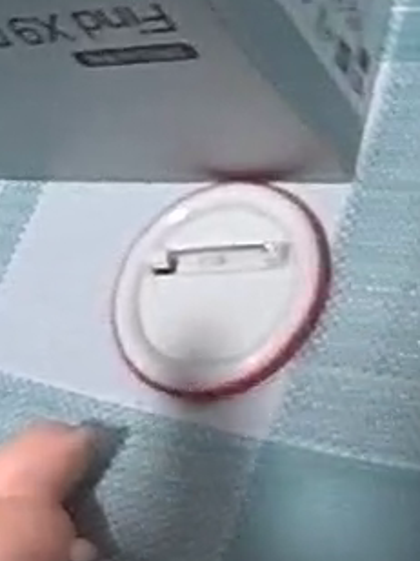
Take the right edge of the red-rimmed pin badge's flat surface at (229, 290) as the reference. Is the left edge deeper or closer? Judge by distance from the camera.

Deeper.

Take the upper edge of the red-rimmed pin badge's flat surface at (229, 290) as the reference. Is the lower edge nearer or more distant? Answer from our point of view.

Nearer.

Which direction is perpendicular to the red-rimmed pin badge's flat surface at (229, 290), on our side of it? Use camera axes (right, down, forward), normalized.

[-0.48, -0.40, -0.78]

